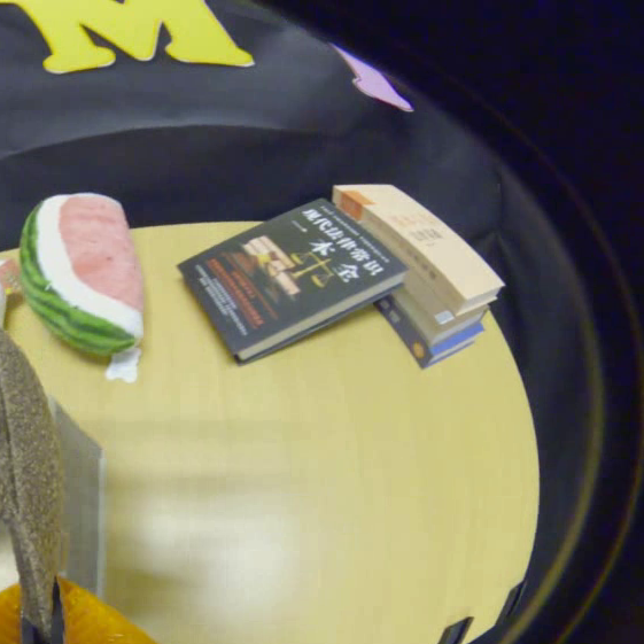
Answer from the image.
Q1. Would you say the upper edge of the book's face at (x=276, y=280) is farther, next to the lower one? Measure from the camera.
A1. Yes

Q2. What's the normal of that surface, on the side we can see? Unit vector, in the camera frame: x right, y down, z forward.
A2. (0.02, -0.49, -0.87)

